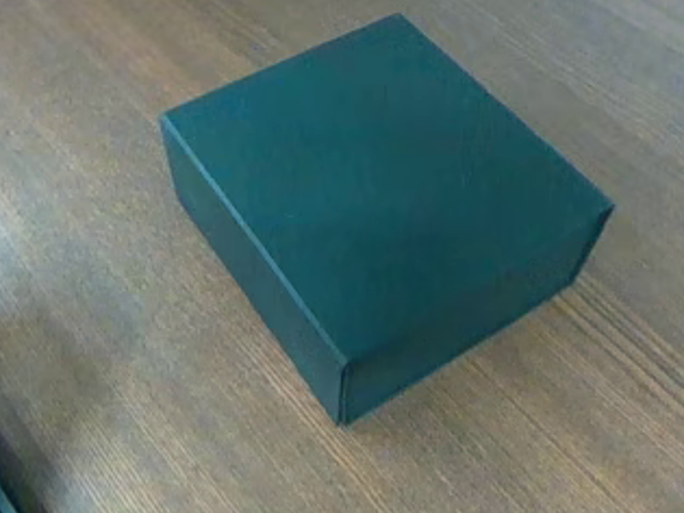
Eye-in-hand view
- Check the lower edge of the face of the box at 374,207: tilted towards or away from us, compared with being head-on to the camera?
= towards us
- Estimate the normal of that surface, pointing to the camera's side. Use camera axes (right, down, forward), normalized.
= [0.02, -0.57, -0.82]
